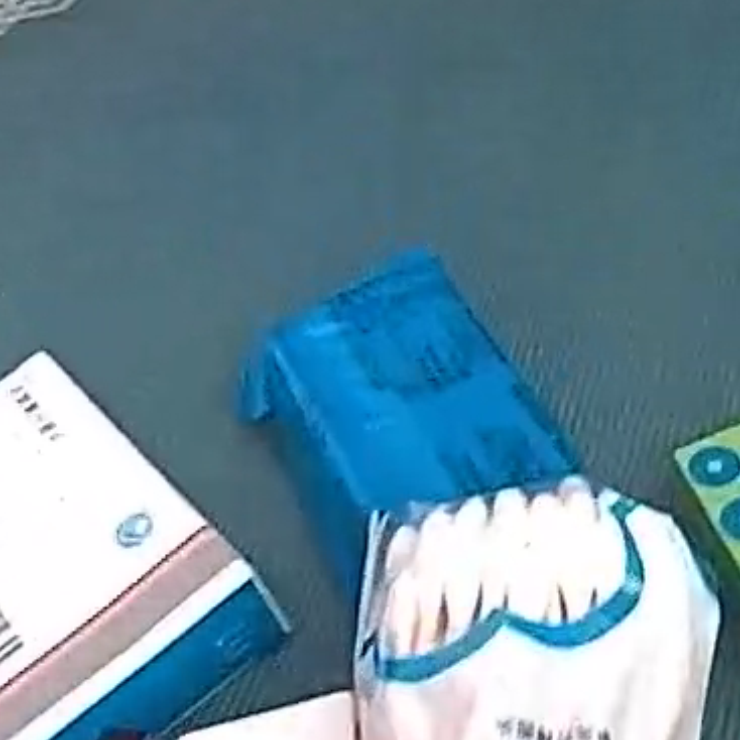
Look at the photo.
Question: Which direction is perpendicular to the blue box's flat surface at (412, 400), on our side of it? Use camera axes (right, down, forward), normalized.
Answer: x=-0.18, y=-0.76, z=-0.62

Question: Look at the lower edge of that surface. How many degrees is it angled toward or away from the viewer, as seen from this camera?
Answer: toward by 49°

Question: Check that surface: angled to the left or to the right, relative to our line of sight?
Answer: left

